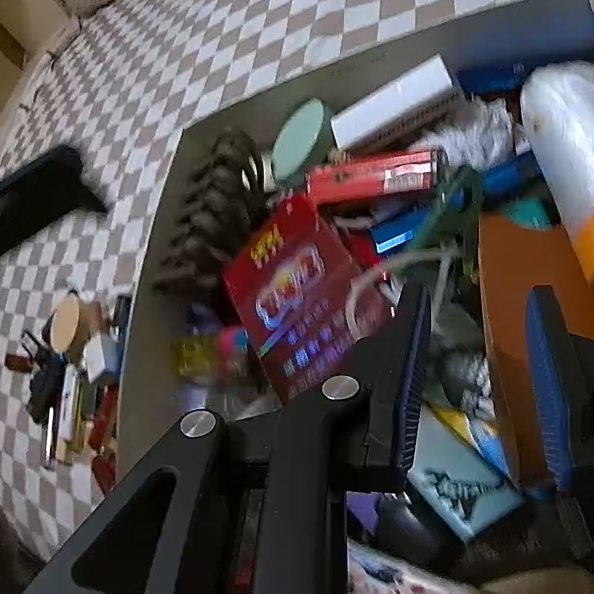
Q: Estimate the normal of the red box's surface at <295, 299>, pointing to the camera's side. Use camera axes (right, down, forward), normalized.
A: x=-0.65, y=-0.38, z=-0.66
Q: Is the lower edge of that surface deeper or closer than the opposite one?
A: closer
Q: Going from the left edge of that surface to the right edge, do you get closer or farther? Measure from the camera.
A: closer
